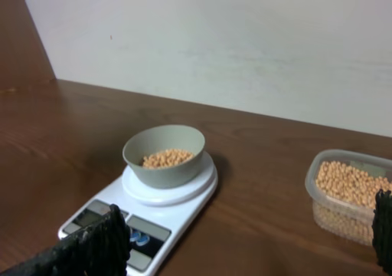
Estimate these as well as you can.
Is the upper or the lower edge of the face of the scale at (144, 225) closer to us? the lower edge
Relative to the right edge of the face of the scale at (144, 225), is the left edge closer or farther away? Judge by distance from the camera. farther away
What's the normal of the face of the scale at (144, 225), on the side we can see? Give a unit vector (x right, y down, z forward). x=-0.16, y=-0.81, z=-0.56
